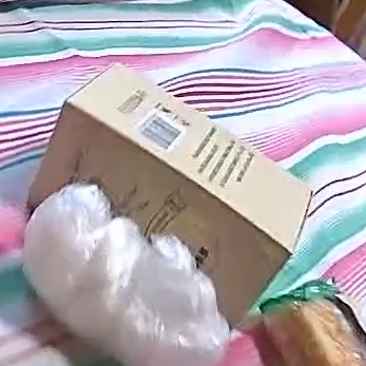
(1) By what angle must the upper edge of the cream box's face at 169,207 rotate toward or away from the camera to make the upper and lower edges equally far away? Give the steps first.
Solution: Normal (right, down, forward): (-0.28, 0.39, -0.88)
Result: turn it 26° away from the camera
